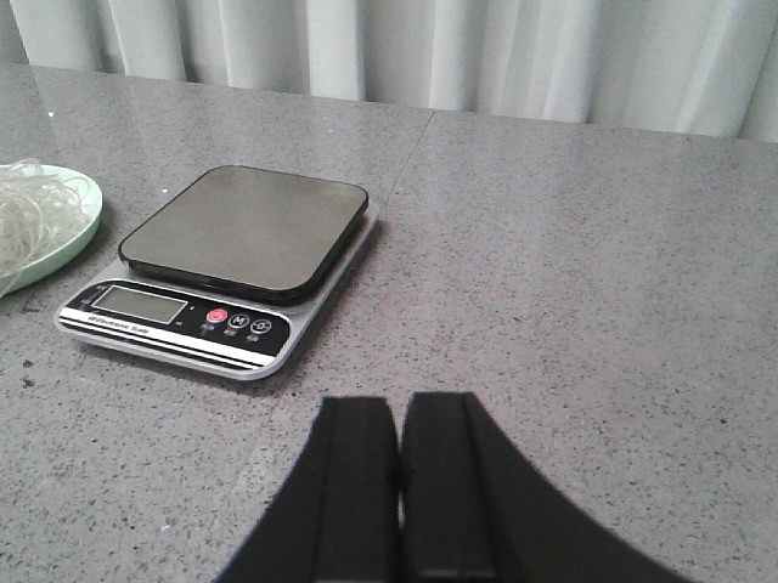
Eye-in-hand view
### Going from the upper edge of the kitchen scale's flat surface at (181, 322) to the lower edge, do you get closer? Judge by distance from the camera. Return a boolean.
true

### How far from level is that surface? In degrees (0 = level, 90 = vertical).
8°

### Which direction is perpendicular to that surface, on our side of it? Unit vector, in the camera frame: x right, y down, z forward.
[-0.05, -0.71, -0.70]

